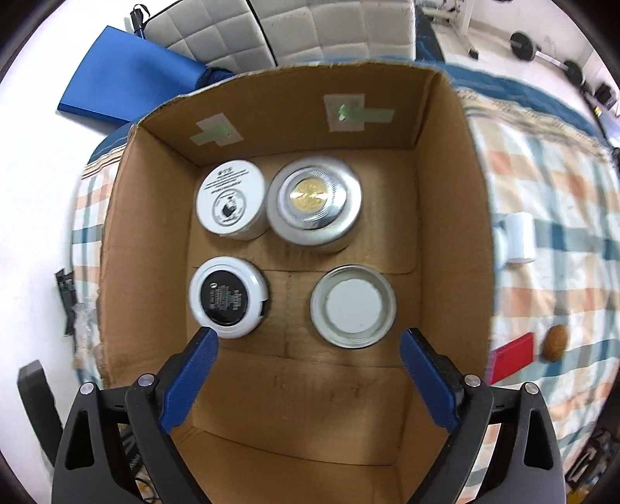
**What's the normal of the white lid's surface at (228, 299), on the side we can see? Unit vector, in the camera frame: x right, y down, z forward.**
(-0.10, -0.06, -0.99)

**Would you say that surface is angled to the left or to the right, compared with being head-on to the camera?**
to the left

